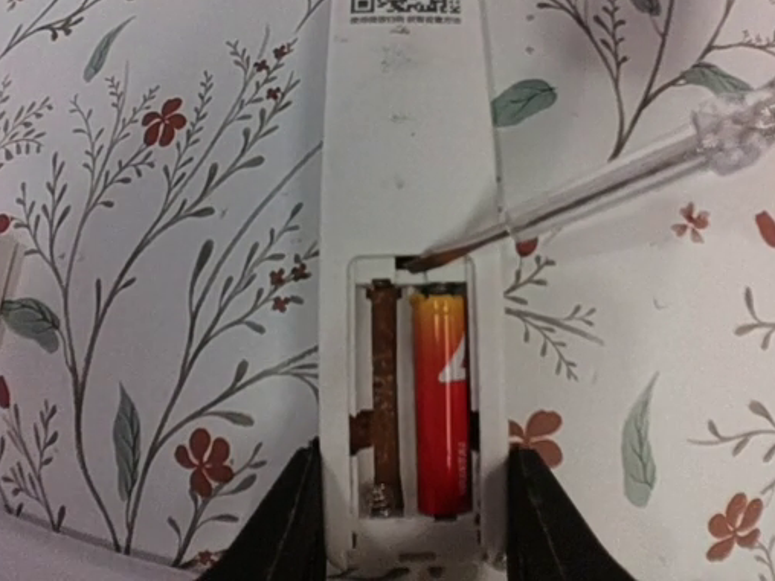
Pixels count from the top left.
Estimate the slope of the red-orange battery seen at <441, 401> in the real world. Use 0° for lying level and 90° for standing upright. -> 2°
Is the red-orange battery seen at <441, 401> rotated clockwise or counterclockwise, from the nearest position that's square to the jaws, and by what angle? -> 2° CCW
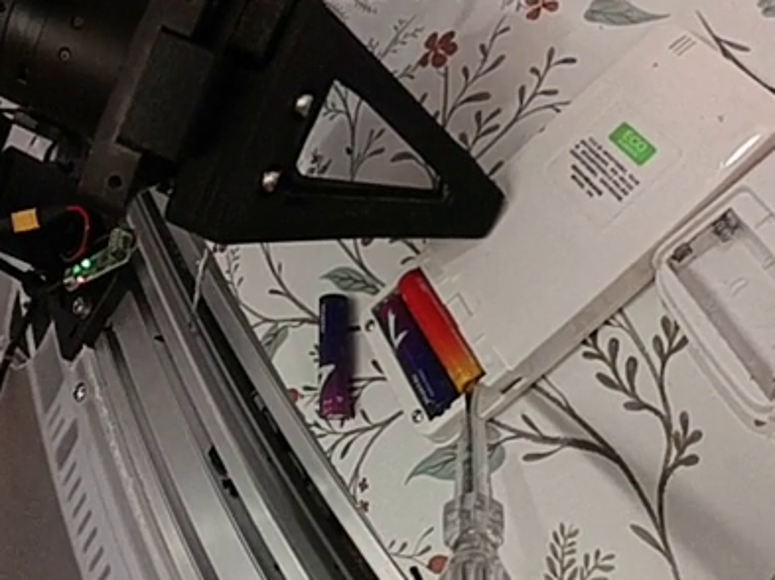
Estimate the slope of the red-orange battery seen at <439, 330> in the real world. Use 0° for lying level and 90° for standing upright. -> 3°
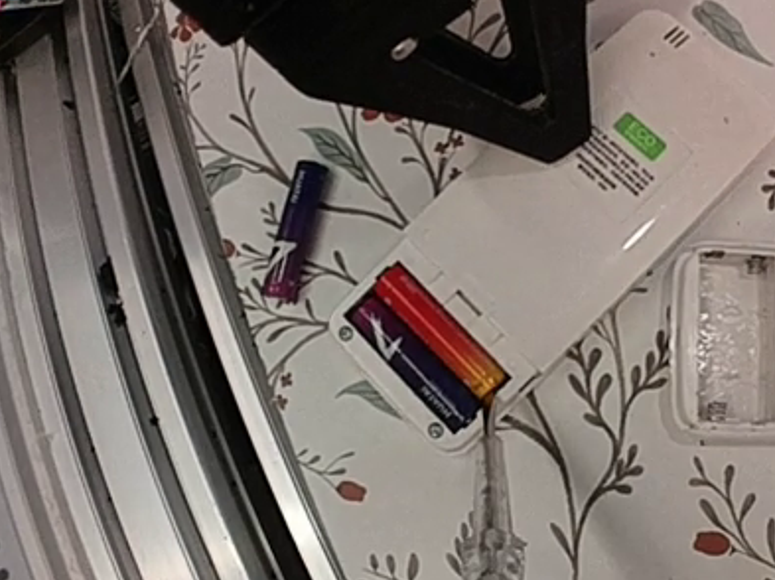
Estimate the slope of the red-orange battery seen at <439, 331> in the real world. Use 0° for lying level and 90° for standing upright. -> 1°
